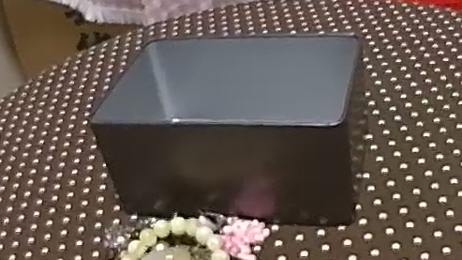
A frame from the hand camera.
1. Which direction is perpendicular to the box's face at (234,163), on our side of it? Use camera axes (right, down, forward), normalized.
x=-0.27, y=0.59, z=-0.76
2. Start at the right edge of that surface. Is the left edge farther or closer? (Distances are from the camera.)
Farther
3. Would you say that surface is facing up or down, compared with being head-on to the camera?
Down
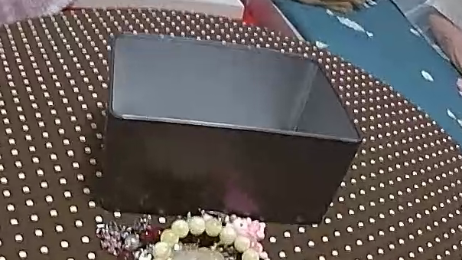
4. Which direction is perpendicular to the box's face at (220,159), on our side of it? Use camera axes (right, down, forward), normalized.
x=0.16, y=0.60, z=-0.78
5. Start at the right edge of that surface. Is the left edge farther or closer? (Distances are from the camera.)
Closer
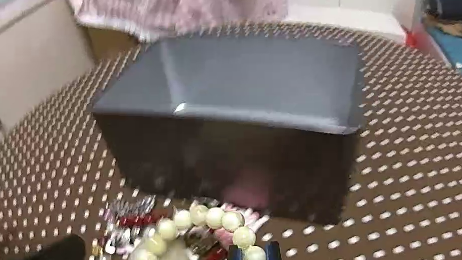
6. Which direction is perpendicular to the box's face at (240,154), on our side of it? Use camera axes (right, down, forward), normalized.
x=-0.31, y=0.62, z=-0.72
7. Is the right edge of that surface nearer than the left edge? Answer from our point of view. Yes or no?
Yes
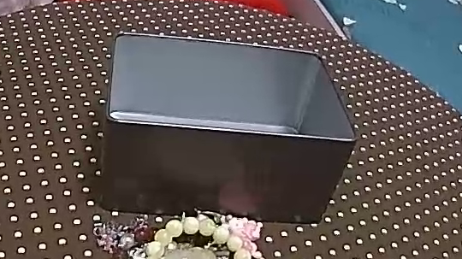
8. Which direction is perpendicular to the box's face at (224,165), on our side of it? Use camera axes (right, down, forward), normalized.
x=0.12, y=0.63, z=-0.77
